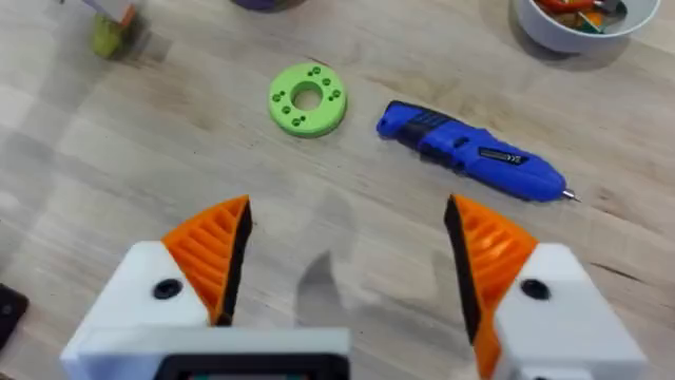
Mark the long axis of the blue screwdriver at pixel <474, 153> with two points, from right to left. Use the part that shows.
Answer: <578, 202> and <383, 111>
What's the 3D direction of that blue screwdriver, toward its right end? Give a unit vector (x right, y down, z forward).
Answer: [0.88, 0.45, -0.17]
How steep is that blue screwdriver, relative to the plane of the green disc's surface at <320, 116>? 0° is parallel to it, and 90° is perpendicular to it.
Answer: 2°.
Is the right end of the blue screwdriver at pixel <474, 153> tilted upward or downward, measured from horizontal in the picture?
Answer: Downward.
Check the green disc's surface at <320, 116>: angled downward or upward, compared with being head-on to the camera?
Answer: Upward.
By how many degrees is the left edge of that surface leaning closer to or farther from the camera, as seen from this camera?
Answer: 5° farther from the camera.
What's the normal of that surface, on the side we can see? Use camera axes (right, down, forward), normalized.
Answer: [-0.03, -0.24, -0.97]
